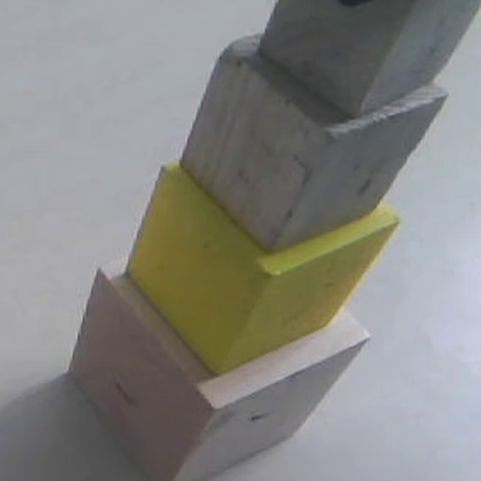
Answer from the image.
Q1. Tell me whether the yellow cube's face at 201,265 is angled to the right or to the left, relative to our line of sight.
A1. To the left

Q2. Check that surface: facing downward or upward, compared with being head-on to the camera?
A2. Downward

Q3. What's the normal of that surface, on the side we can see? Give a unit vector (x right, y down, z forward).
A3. [-0.71, 0.29, -0.64]

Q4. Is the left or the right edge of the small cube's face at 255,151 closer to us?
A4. The right edge

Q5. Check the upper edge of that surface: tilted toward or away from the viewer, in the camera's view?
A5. Toward the viewer

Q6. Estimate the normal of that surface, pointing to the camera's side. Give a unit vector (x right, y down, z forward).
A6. [-0.69, 0.30, -0.65]

